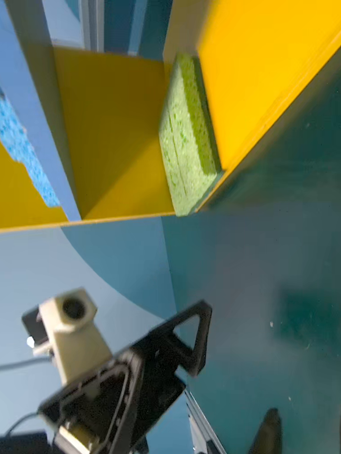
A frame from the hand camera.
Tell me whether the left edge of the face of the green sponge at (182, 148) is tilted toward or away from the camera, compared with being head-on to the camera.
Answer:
Away.
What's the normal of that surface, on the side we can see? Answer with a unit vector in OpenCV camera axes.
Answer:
x=-0.97, y=0.16, z=-0.19
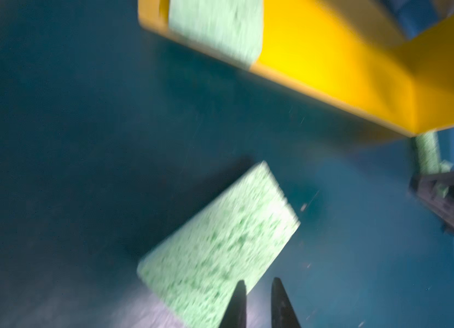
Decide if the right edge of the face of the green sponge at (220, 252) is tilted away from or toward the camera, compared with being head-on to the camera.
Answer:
Away.
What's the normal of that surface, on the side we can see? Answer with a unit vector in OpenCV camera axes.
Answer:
x=0.39, y=-0.12, z=-0.91
